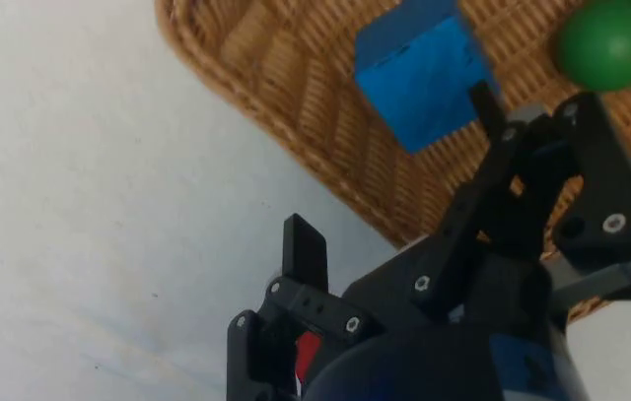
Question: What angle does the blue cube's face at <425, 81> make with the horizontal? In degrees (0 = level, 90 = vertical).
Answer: 4 deg

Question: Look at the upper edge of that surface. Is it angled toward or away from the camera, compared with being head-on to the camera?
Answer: toward the camera

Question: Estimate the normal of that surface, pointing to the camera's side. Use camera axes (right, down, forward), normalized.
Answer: x=-0.10, y=0.61, z=-0.79

